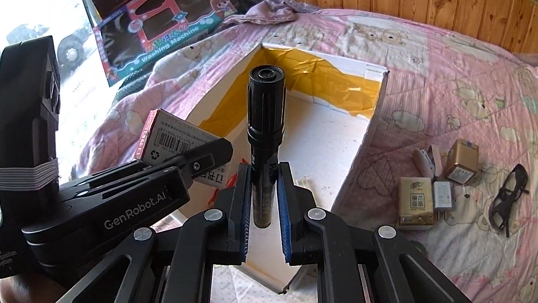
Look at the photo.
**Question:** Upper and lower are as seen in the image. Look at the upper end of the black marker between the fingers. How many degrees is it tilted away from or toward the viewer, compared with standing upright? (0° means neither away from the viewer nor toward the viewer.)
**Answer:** 5 deg away from the viewer

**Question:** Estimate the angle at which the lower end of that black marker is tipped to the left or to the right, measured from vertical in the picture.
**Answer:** 2 deg to the left

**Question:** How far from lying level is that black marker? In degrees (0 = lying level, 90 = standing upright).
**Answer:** 74 deg

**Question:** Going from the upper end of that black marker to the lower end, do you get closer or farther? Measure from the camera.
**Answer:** farther

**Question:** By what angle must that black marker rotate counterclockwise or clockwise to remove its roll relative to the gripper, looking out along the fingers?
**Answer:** turn it 1 deg counterclockwise

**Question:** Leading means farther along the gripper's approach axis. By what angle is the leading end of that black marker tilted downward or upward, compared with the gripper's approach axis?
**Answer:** 68 deg downward

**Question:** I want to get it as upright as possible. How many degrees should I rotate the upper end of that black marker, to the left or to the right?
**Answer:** turn it 15 deg to the left

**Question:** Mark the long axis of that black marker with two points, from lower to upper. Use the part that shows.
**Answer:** (261, 228) and (266, 64)

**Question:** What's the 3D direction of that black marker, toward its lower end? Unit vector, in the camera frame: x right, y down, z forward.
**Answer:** (-0.03, 0.69, 0.73)

